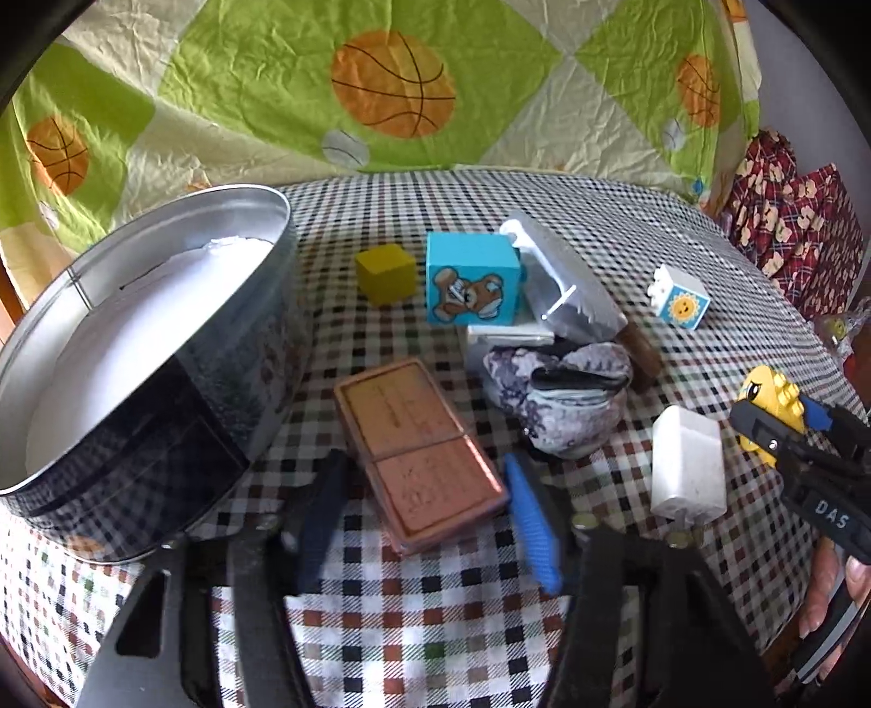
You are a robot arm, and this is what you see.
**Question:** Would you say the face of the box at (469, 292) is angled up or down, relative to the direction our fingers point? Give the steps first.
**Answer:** Normal (right, down, forward): [-0.01, 0.69, -0.72]
Fingers: [-0.04, -0.21, 0.98]
Result: Down.

